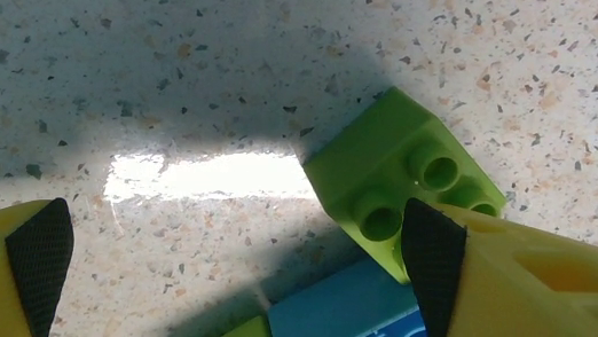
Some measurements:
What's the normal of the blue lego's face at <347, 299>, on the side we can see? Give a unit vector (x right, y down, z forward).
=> [-0.38, -0.73, -0.56]
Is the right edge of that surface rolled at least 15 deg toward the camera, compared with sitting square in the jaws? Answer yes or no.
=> yes
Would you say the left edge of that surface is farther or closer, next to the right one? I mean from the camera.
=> farther
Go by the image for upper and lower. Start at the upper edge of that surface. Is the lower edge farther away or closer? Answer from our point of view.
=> closer
